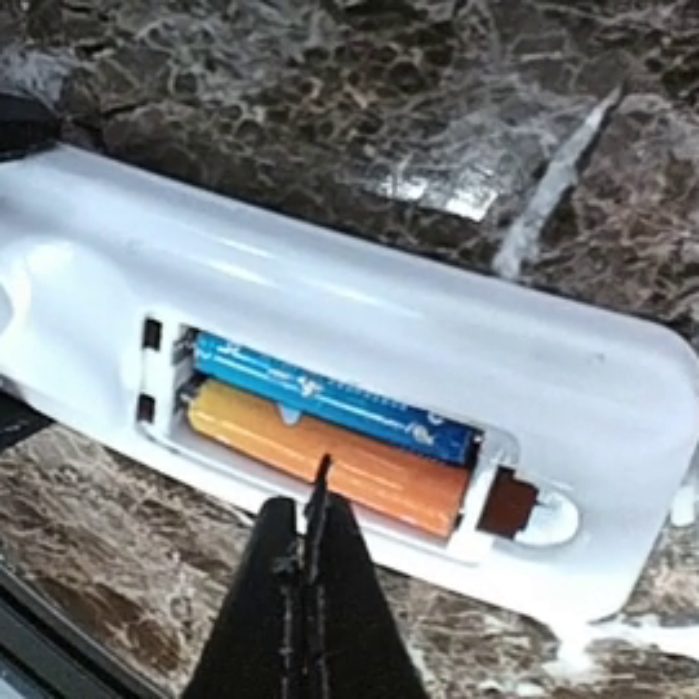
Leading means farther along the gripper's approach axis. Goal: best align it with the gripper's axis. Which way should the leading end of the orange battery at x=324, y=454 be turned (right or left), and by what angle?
turn it 63 degrees right

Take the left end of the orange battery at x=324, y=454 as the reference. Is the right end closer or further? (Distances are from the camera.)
closer

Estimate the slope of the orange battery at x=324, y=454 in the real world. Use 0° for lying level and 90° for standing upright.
2 degrees

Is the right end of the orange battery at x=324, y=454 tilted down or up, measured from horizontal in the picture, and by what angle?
22 degrees down

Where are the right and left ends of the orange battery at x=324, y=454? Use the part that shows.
x=460, y=505 and x=189, y=397

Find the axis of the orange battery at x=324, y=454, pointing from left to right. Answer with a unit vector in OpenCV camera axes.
x=0.90, y=0.33, z=-0.27

